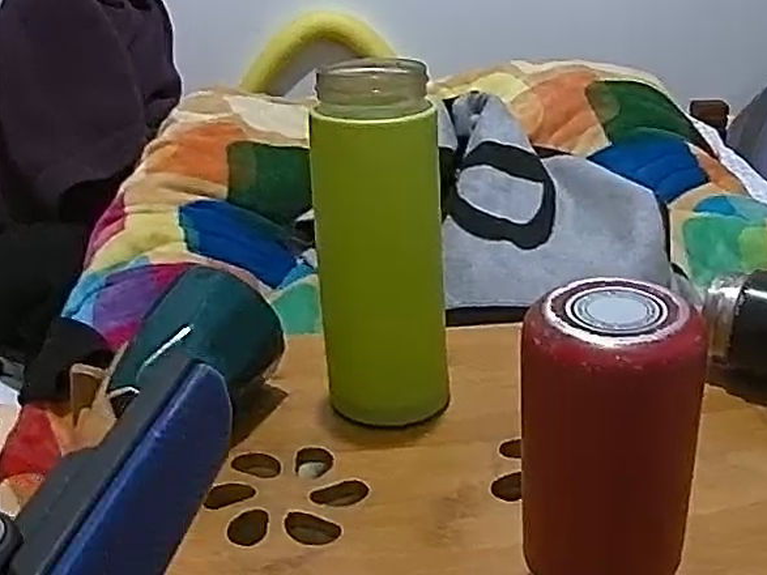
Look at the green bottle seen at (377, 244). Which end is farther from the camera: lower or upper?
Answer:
Lower.
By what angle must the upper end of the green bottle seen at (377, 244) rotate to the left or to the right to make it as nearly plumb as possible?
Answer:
Turn it 2 degrees right.
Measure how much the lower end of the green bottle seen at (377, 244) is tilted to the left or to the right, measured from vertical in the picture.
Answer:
5 degrees right.
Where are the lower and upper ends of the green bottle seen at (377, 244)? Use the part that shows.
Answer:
(398, 428) and (364, 58)
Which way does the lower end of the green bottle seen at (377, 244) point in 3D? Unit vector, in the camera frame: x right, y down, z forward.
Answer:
[0.08, 0.91, 0.41]
